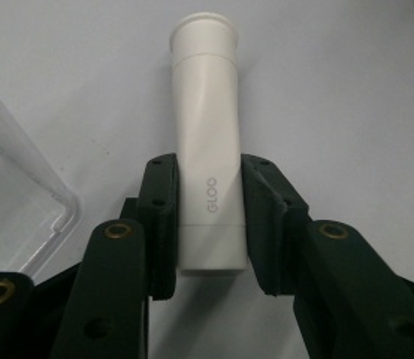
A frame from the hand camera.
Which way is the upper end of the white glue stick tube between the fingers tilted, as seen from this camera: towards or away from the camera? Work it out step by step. Ends: upper x=202, y=13; lower x=214, y=268
Axis, lower to upper (right, down, forward): [-0.04, -0.94, 0.35]
Result: Away from the camera.
